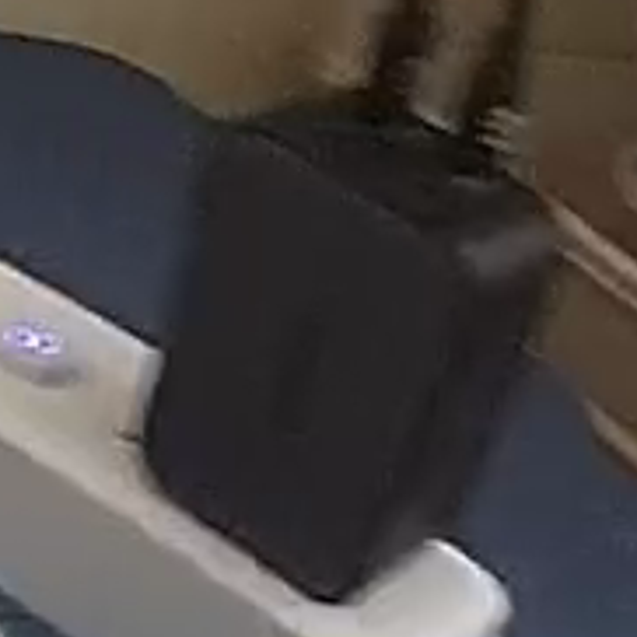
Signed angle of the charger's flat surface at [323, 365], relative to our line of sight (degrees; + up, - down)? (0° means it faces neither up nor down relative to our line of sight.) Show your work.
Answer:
Normal (right, down, forward): (-0.43, 0.29, -0.86)
Result: -20
